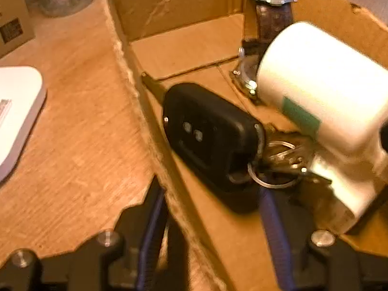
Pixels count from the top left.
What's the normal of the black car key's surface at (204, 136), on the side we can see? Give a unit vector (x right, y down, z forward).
x=-0.80, y=0.14, z=-0.58
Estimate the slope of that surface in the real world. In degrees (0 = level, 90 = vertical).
65 degrees
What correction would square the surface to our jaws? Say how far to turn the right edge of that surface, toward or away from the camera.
Turn it 51 degrees away from the camera
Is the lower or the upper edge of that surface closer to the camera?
The upper edge
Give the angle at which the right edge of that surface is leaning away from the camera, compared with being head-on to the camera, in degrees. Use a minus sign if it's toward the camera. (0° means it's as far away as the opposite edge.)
-52
